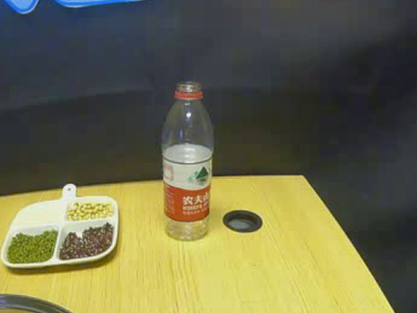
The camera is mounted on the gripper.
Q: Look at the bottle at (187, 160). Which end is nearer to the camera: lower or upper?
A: upper
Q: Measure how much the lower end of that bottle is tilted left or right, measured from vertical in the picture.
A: left by 1 degree
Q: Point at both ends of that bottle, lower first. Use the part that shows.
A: (186, 239) and (188, 81)
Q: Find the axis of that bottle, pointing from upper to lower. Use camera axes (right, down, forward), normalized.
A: (-0.04, 0.97, 0.22)
